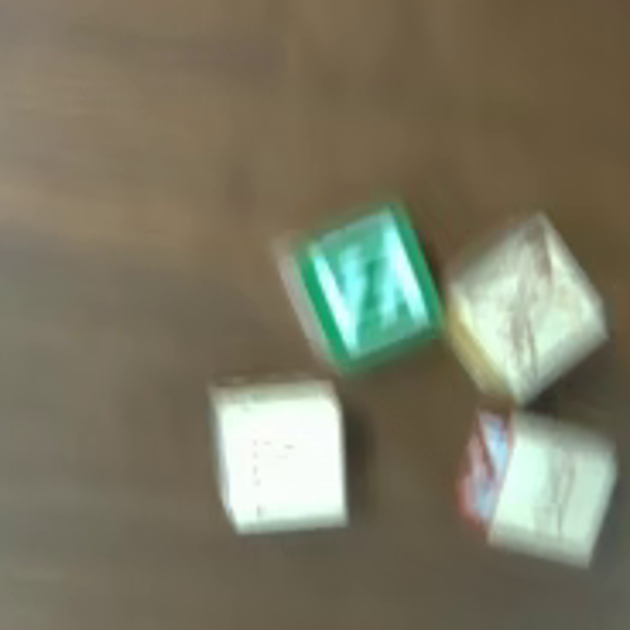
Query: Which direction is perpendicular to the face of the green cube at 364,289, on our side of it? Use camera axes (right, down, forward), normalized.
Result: [0.14, 0.05, -0.99]
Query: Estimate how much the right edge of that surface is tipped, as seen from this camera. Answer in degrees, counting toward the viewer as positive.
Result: -11
